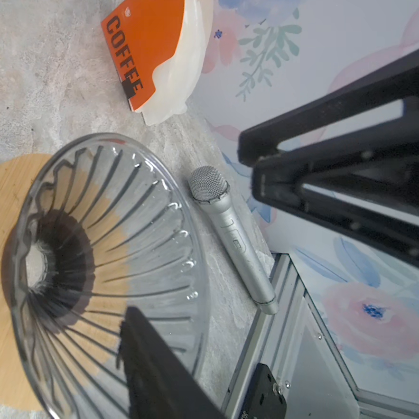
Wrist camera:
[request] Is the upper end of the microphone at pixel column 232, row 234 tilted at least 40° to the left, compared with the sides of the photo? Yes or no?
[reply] No.
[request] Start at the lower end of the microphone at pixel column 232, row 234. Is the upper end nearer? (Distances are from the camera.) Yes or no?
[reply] Yes.
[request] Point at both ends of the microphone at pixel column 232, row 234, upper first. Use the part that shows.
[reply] column 198, row 167 and column 273, row 314
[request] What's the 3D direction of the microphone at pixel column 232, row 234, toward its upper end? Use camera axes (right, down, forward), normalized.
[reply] x=-0.35, y=-0.76, z=-0.55
